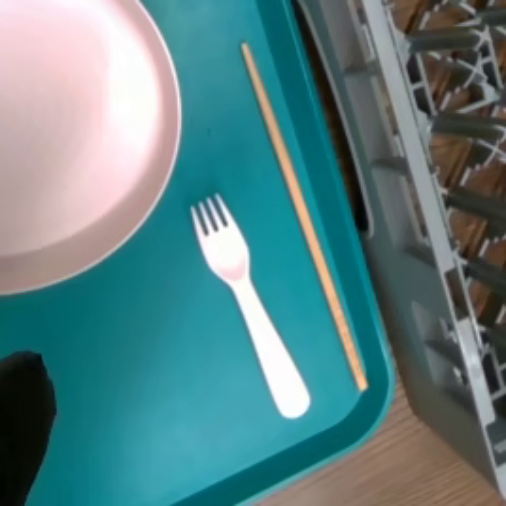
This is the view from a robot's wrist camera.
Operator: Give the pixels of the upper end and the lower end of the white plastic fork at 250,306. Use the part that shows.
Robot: 203,201 and 299,416
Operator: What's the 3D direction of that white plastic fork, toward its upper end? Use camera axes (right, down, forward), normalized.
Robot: (-0.38, -0.86, -0.33)
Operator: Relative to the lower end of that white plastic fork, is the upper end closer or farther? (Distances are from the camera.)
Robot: Closer.
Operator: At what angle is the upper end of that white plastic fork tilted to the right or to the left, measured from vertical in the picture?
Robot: 24 deg to the left.
